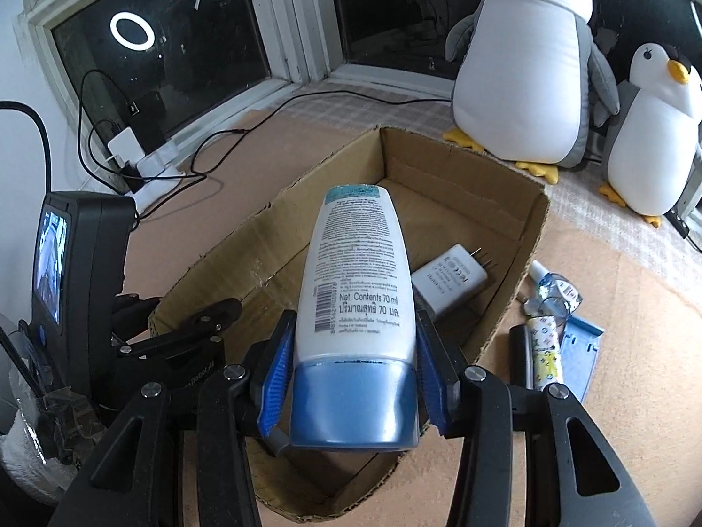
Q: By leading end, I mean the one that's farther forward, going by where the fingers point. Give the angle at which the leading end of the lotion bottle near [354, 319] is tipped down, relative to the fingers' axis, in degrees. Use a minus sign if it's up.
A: -35
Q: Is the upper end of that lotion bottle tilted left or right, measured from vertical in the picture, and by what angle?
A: Right by 2 degrees
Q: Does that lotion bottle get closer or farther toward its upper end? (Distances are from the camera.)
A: Farther
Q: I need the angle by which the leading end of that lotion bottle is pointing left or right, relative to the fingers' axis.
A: Right by 3 degrees
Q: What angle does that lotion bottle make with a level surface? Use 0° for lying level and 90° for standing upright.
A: 1 degree
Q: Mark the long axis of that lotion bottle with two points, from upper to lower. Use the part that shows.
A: [360, 184] and [348, 452]
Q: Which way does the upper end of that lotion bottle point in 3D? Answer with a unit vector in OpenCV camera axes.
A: (0.05, -0.81, 0.58)
